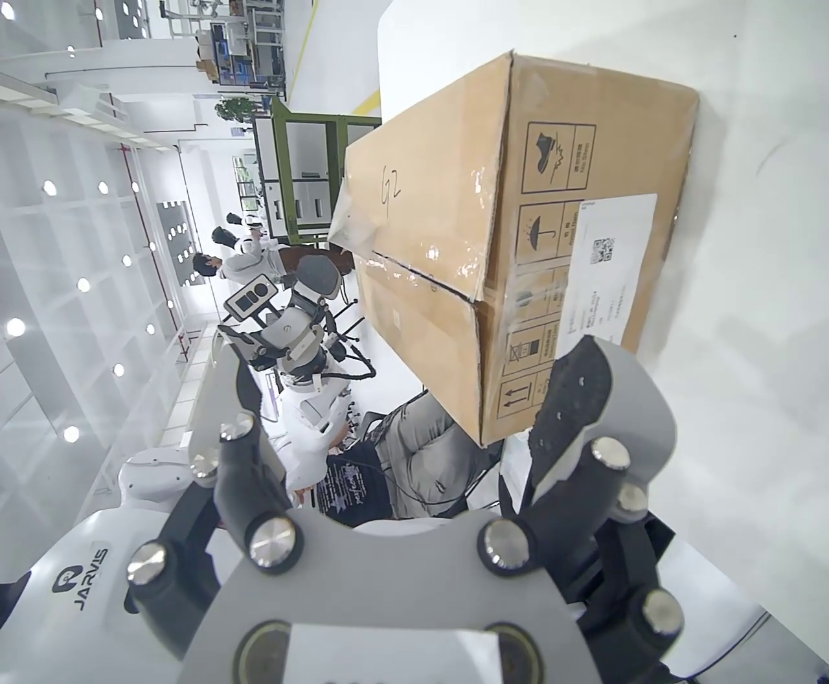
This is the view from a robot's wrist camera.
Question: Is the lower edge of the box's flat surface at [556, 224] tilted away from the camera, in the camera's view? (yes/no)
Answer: Yes.

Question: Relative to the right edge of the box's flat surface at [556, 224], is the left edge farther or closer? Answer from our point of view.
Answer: Closer.

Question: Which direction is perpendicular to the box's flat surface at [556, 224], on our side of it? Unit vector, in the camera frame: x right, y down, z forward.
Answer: x=0.39, y=0.43, z=-0.82

